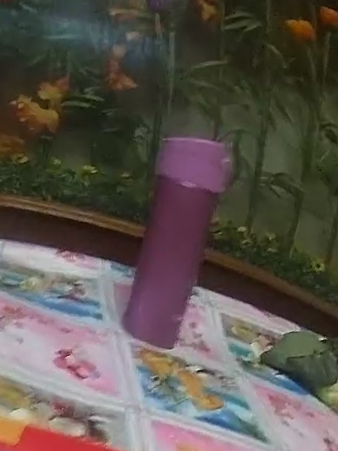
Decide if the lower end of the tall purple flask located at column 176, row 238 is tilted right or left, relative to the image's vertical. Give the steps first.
Ends: lower column 146, row 342; upper column 197, row 133
Result: left
